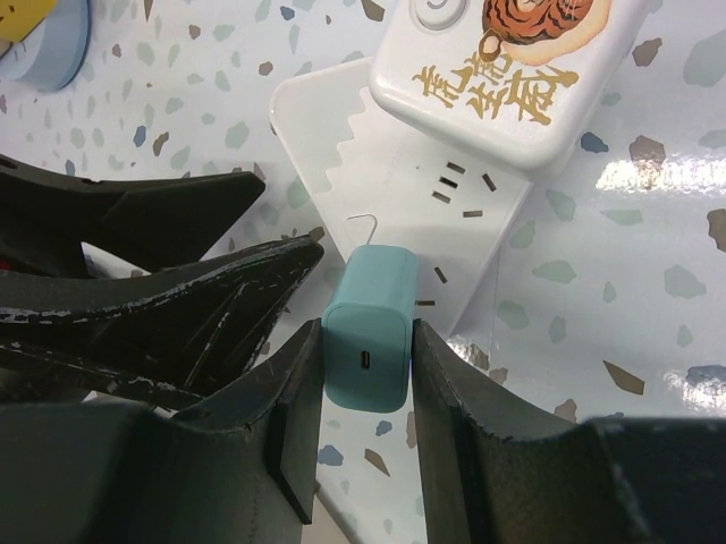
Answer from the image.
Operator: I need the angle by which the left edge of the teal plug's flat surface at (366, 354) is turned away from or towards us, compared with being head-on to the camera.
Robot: 9 degrees away from us
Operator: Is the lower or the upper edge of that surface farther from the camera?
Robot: the lower edge
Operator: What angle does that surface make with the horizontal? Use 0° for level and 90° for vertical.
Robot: 26 degrees
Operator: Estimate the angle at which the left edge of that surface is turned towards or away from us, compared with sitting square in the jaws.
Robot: 7 degrees away from us
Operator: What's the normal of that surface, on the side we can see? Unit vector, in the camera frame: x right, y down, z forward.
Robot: x=-0.15, y=0.37, z=-0.92
